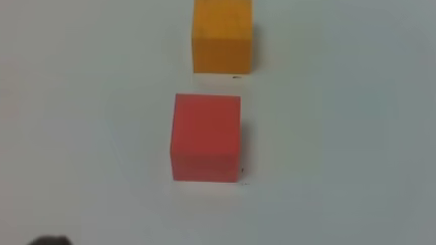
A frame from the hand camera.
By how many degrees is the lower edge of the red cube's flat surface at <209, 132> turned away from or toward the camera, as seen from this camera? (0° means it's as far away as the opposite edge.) 30 degrees toward
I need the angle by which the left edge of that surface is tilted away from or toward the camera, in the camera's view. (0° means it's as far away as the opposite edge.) 1 degree toward
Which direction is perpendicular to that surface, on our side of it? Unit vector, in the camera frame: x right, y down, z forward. x=0.03, y=-0.51, z=-0.86
